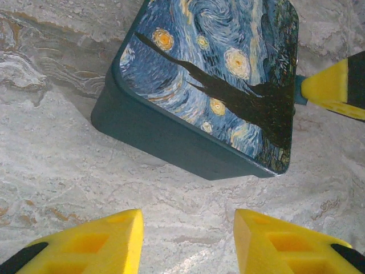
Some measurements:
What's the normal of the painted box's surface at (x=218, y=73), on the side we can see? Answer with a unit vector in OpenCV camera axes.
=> [0.50, -0.22, -0.84]
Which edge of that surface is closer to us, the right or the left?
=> The left edge
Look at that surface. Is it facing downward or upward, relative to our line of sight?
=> Up
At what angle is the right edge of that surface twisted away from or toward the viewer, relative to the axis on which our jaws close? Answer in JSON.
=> {"direction": "away", "degrees": 31}
